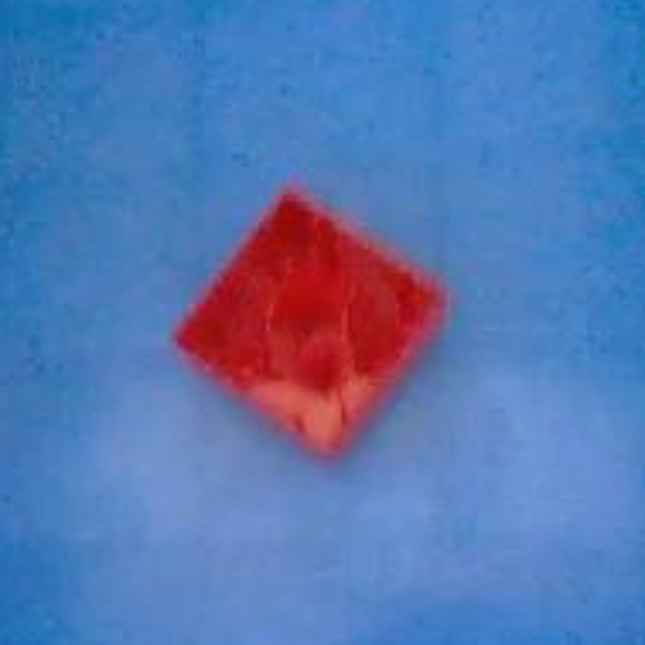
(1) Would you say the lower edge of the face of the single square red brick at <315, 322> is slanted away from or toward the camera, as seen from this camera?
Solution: toward
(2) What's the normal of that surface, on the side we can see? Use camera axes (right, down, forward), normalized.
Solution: (-0.07, -0.15, -0.99)
